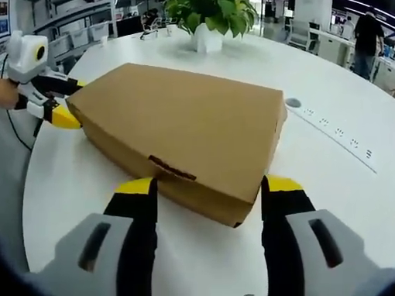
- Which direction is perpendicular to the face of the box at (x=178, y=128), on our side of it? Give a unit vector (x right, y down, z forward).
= [-0.08, -0.64, -0.77]
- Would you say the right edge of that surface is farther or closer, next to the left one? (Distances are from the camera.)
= Closer.
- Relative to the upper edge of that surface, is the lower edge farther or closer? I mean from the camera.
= Closer.
